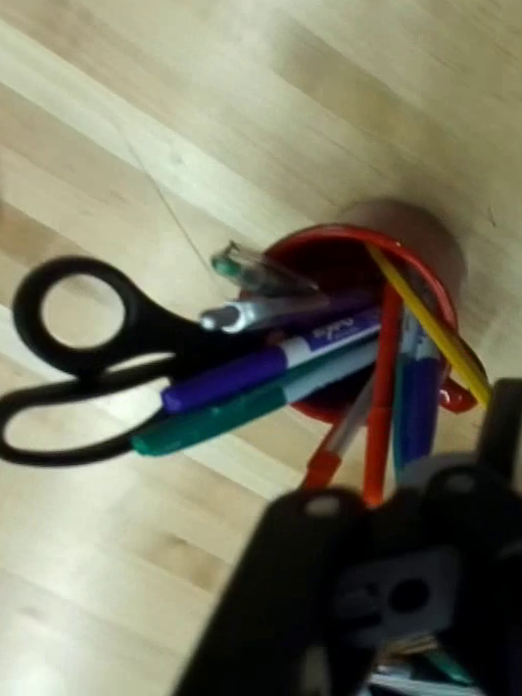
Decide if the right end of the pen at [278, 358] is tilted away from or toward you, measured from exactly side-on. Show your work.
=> Ends: right [380, 316]; left [163, 406]
Axis, left to right (right, down, forward): (0.83, -0.35, 0.44)
Result: away
